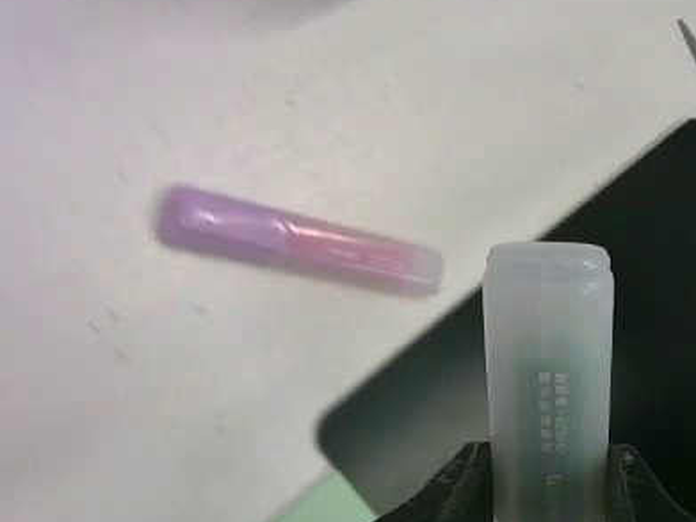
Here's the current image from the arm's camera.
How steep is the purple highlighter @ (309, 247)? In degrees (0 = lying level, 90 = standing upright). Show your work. Ends: left (159, 212); right (441, 278)
Axis, right to left (right, down, forward): (-0.93, -0.20, -0.30)
Up: (0.30, -0.16, -0.94)
Result: 2°
